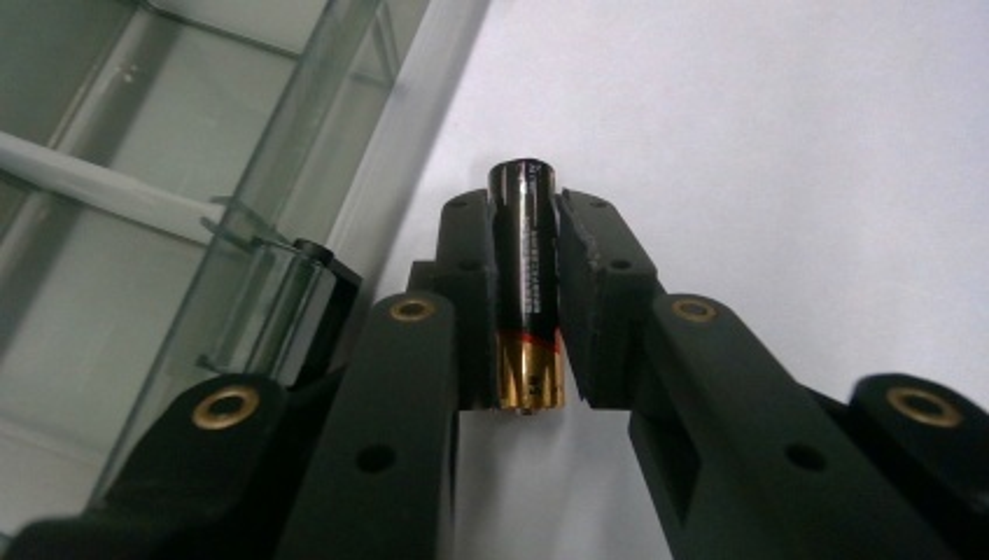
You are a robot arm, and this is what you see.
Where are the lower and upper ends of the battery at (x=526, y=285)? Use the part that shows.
(x=531, y=411) and (x=521, y=159)
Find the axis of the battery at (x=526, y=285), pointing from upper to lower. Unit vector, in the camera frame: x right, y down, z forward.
(0.03, 0.99, -0.16)
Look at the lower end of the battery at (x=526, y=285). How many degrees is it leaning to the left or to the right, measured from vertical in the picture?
to the right by 2°
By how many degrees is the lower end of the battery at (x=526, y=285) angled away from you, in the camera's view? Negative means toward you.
-9
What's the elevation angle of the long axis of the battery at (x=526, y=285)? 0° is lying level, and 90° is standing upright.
3°
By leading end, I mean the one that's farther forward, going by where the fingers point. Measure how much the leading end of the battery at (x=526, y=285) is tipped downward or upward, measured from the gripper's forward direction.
upward by 63°
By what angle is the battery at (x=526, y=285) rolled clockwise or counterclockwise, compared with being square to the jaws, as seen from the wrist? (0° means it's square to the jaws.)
counterclockwise by 2°
